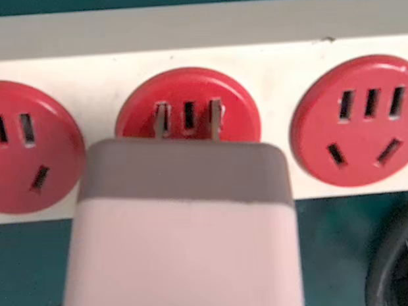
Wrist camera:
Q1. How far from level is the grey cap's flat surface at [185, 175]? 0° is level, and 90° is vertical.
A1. 80 deg.

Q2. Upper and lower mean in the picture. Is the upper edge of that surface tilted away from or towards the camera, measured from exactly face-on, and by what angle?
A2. 36 deg away.

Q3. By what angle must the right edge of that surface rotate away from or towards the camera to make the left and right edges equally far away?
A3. Turn it 1 deg towards the camera.

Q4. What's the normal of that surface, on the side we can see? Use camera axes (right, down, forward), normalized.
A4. [0.05, -0.62, -0.78]

